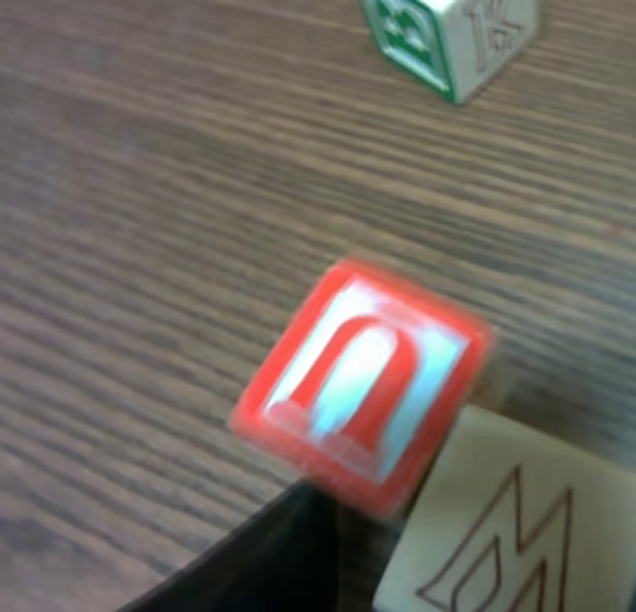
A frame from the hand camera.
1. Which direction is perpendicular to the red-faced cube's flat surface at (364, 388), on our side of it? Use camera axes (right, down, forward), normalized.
x=-0.39, y=-0.31, z=-0.87
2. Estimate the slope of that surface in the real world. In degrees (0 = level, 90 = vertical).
2 degrees
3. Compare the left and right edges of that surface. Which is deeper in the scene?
Left
